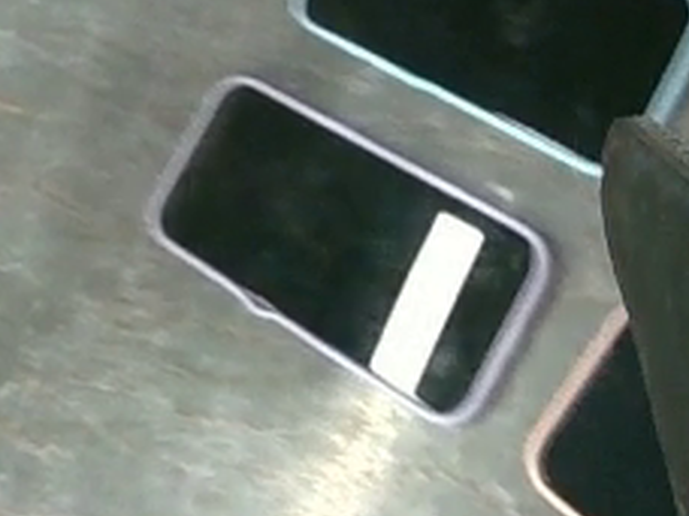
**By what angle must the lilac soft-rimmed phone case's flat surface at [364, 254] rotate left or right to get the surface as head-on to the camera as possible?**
turn it right by 19°

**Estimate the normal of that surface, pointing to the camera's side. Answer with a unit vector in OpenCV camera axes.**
(-0.34, -0.11, -0.93)

